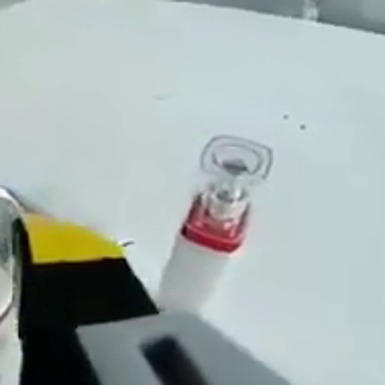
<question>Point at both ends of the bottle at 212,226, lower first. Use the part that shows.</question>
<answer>173,311 and 242,138</answer>
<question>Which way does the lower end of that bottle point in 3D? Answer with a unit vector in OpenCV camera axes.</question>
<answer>x=-0.28, y=0.90, z=0.34</answer>
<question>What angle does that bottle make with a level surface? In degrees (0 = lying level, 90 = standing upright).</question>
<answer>72 degrees</answer>
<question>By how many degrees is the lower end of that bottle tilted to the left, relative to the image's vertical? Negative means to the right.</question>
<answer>22</answer>
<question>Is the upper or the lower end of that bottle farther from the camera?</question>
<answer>lower</answer>
